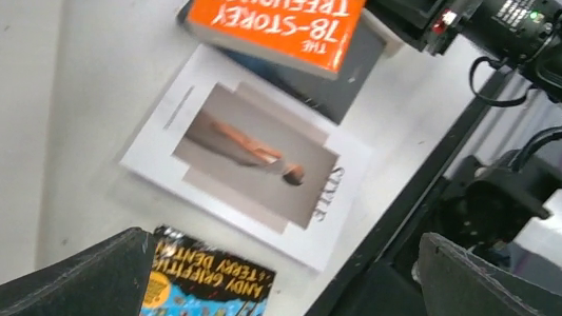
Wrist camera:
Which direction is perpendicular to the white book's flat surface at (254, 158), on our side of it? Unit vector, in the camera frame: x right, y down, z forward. [0.32, -0.31, -0.90]
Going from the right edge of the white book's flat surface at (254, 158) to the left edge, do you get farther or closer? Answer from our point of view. closer
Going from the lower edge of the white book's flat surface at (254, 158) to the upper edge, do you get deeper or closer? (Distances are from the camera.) deeper
